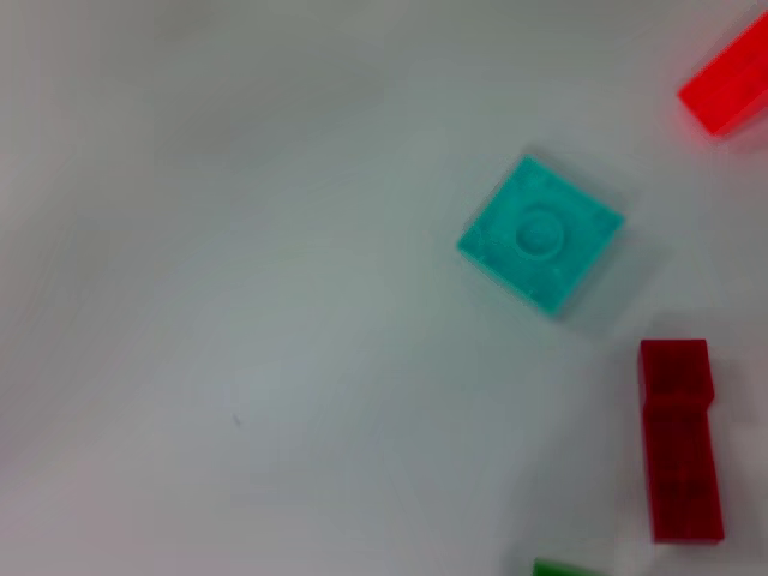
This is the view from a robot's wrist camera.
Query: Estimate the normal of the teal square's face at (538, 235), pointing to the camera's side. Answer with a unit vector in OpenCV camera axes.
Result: x=-0.17, y=-0.17, z=-0.97
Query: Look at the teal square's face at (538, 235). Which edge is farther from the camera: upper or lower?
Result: upper
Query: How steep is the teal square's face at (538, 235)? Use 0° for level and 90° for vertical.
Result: 1°
